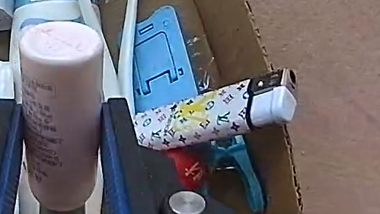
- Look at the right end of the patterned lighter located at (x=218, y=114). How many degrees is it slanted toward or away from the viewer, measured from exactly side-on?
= Toward by 35 deg
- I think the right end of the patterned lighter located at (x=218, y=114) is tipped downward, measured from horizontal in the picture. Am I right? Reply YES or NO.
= NO
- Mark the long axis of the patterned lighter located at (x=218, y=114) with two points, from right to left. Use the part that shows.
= (x=298, y=87) and (x=137, y=138)
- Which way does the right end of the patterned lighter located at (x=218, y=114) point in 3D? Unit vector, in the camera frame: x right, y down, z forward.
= x=0.76, y=-0.24, z=-0.60
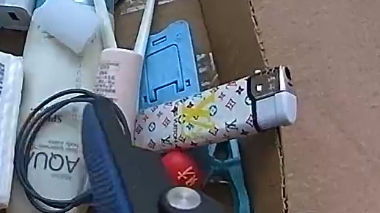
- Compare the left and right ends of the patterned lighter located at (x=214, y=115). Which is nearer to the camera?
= Right
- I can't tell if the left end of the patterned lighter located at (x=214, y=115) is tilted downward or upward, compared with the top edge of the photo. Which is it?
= Down
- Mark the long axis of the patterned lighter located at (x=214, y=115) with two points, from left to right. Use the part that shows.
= (x=132, y=137) and (x=294, y=89)
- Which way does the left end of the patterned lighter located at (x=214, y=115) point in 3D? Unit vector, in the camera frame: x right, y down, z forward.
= x=-0.76, y=0.22, z=0.61
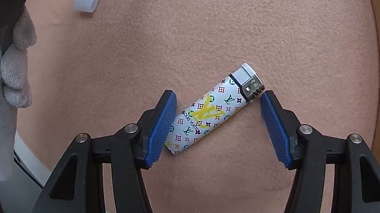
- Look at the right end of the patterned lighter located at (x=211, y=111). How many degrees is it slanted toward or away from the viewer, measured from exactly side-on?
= Toward by 8 deg
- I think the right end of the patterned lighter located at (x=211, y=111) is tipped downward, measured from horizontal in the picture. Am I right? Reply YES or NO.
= NO
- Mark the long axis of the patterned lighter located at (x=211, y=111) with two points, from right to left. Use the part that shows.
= (x=256, y=72) and (x=165, y=147)
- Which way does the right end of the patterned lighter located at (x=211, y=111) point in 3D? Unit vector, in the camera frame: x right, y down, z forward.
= x=0.75, y=-0.62, z=-0.20
